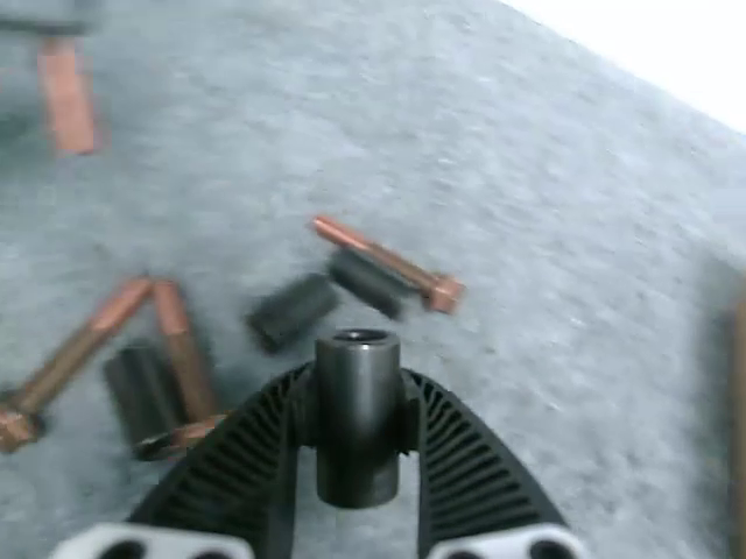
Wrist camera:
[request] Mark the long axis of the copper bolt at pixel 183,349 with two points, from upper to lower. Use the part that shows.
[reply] 161,279 and 205,420
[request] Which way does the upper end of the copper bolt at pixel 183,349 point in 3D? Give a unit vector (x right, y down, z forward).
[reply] x=-0.43, y=-0.76, z=0.49
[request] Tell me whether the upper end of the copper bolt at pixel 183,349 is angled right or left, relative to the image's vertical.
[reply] left
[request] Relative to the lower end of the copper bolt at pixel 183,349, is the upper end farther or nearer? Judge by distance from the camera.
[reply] farther
